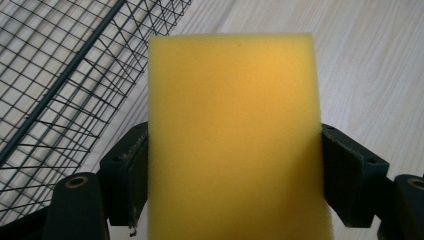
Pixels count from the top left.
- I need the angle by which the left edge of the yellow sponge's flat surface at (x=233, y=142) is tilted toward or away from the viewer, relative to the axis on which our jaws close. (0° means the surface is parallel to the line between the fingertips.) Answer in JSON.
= {"direction": "toward", "degrees": 1}
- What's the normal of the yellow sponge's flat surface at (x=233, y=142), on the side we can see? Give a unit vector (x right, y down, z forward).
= x=0.02, y=-0.07, z=-1.00
